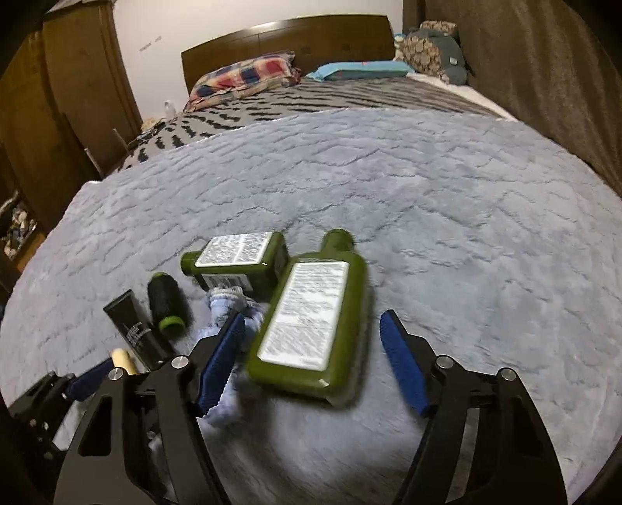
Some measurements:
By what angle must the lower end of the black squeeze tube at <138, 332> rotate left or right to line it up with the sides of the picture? turn it 36° left
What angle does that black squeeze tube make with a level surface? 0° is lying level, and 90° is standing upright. 35°
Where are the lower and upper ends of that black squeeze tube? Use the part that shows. <163, 364> and <115, 298>
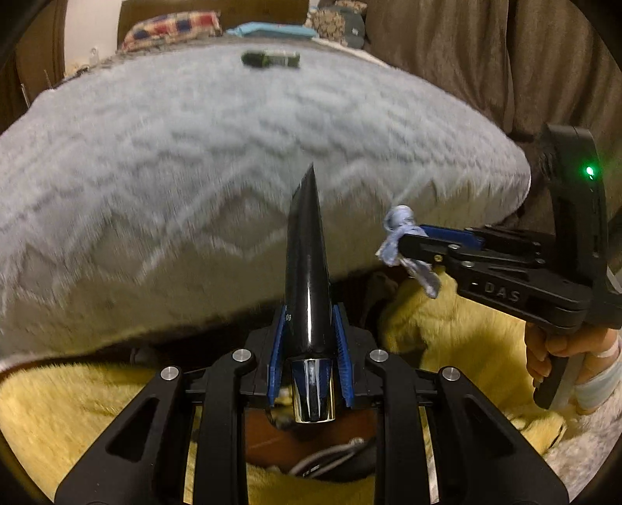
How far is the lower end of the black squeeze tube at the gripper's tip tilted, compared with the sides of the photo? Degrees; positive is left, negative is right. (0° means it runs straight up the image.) -3
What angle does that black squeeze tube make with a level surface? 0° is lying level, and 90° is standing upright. 1°
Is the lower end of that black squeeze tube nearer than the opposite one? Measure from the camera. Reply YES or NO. YES
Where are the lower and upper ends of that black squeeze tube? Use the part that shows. <315, 423> and <302, 166>
